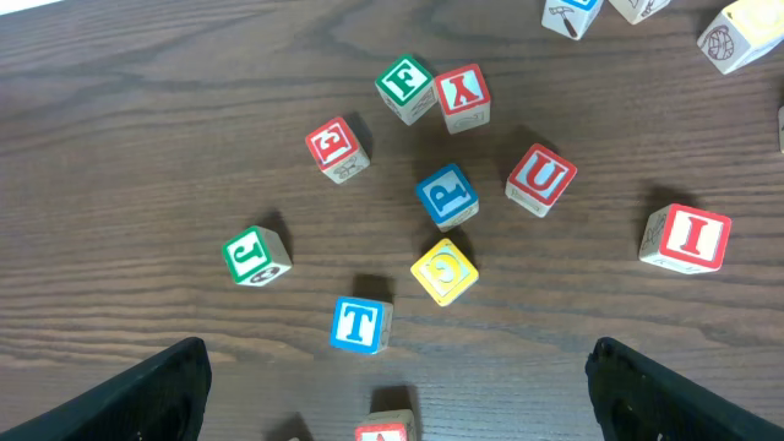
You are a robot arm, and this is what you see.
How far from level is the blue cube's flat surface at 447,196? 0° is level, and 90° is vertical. 1°
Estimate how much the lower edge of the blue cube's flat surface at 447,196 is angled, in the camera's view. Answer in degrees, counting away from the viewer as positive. -14
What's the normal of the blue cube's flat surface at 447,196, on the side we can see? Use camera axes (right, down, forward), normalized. x=-0.23, y=-0.19, z=-0.96
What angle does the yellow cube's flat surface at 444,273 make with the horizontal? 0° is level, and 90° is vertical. 2°
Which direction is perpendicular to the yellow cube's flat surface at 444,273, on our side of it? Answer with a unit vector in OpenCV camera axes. x=-0.20, y=-0.17, z=-0.96
